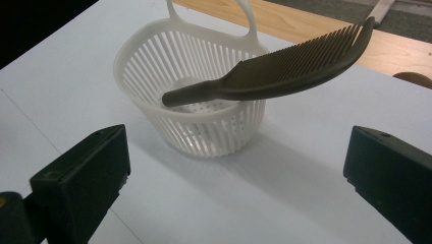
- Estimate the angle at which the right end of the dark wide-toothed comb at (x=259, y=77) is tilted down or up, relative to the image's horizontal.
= Up by 15 degrees
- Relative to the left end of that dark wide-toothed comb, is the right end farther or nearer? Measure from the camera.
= Nearer
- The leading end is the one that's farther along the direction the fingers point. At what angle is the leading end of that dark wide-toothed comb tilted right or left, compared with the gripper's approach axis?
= Left by 41 degrees
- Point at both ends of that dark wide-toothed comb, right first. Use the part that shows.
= (x=378, y=45) and (x=163, y=103)
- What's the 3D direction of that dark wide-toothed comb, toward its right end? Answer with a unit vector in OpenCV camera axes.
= [0.64, -0.06, -0.77]
